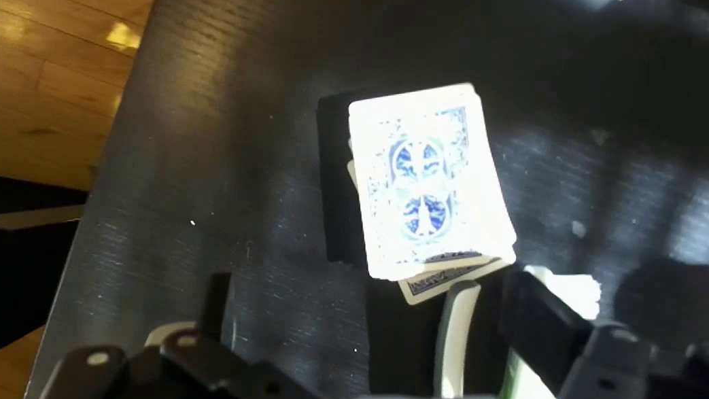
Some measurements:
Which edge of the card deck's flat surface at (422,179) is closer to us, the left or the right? the left edge
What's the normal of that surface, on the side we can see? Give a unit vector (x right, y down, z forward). (0.13, 0.02, -0.99)
